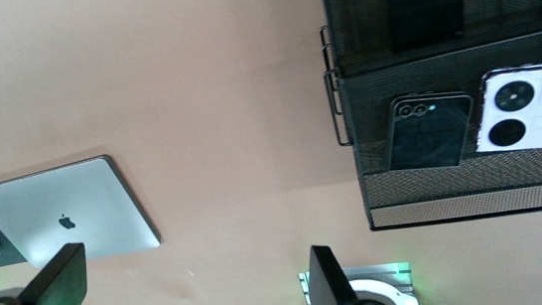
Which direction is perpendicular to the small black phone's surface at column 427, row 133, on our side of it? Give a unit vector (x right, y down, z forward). [0.00, 0.60, -0.80]
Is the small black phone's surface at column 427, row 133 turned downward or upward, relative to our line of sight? Down
